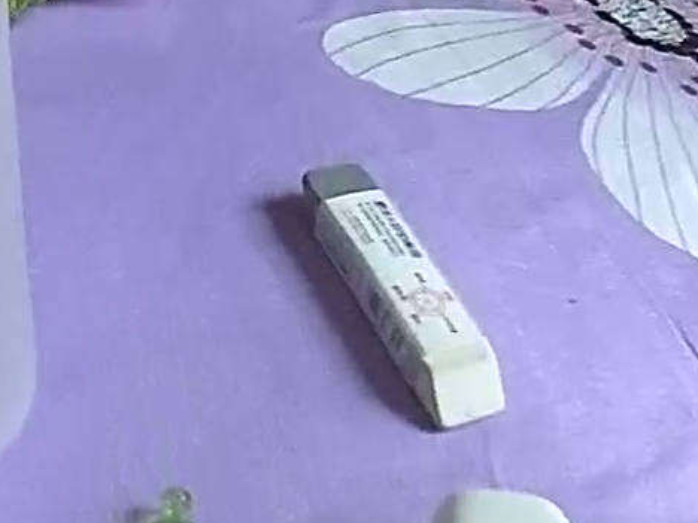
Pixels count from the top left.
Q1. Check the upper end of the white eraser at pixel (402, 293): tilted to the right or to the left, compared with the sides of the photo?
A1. Left.

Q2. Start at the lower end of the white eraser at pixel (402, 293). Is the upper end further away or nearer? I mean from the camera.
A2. Further away.

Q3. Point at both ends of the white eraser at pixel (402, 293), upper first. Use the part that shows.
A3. (317, 166) and (481, 423)

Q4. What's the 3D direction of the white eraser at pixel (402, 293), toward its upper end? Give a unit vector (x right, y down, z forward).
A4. (-0.44, -0.71, 0.55)

